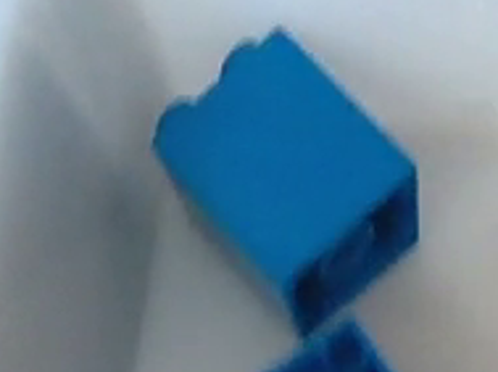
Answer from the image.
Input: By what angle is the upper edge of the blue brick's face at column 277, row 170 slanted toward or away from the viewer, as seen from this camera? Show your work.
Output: Normal (right, down, forward): x=-0.17, y=-0.45, z=-0.88
Result: away from the viewer by 28 degrees
